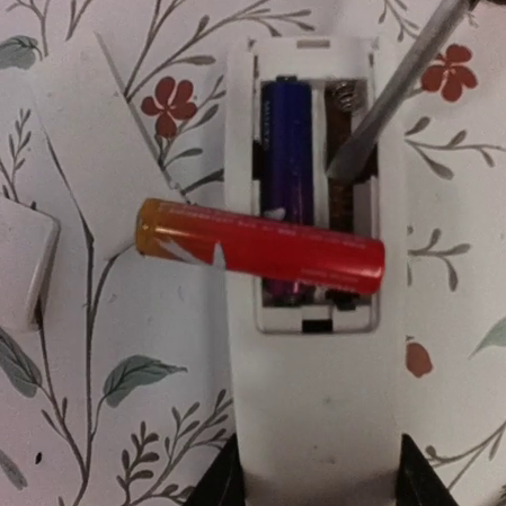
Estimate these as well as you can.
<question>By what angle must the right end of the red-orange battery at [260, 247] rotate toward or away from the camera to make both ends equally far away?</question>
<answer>turn it 3 degrees away from the camera</answer>
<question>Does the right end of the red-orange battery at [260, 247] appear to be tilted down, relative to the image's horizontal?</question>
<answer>yes</answer>
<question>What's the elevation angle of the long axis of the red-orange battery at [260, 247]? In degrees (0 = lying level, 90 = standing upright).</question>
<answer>2 degrees</answer>
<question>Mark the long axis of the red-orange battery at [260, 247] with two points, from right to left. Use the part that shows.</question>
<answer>[383, 272] and [137, 222]</answer>
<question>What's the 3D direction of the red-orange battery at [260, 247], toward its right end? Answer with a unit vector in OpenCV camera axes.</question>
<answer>x=0.98, y=0.20, z=-0.06</answer>
